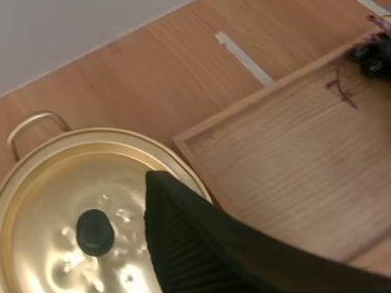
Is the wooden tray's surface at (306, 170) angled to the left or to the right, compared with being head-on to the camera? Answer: Right.
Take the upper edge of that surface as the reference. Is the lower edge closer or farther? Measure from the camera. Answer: Closer.
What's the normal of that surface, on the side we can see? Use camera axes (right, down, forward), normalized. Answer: x=0.12, y=-0.41, z=-0.90
